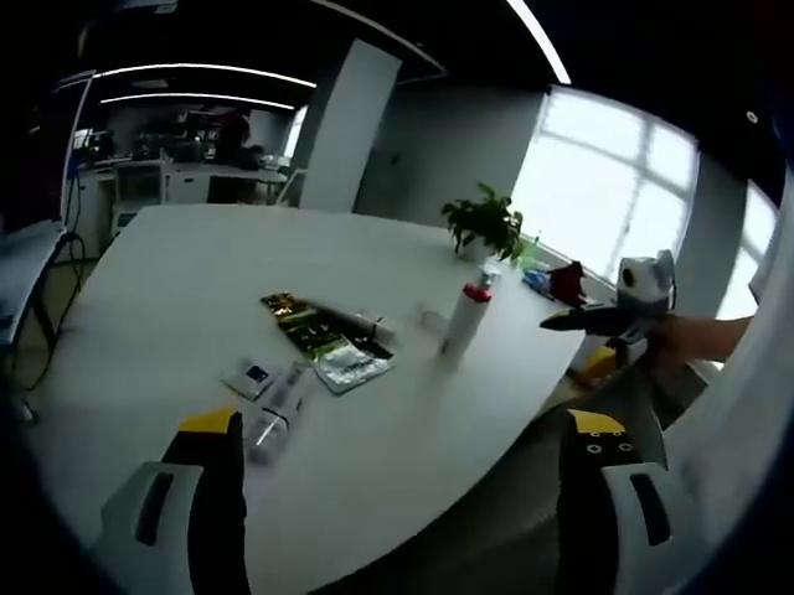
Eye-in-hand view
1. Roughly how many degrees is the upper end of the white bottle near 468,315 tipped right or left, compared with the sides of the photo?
Right by 24 deg
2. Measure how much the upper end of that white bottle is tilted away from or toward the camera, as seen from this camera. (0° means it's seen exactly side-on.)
Toward the camera by 19 deg
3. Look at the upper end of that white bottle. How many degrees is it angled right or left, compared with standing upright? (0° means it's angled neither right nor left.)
Left by 1 deg
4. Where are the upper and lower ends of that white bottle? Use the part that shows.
486,273 and 448,356
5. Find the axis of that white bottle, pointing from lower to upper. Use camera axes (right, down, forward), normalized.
[0.30, -0.89, -0.35]
